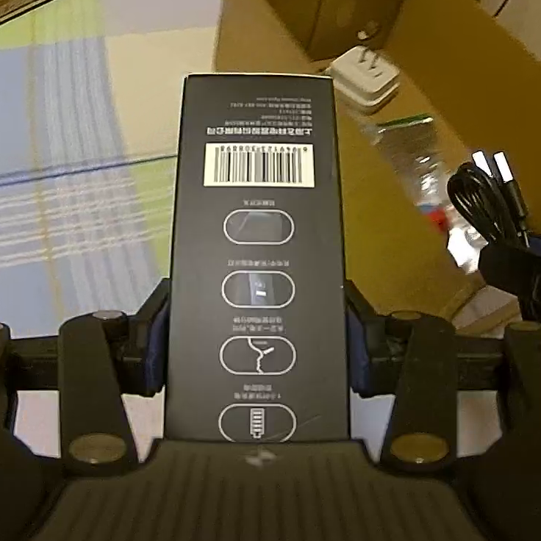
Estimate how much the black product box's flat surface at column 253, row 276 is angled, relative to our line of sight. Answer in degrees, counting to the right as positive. 2
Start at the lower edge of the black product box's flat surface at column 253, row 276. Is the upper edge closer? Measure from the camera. no
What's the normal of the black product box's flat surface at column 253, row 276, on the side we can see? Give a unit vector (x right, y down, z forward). (0.06, -0.29, -0.96)
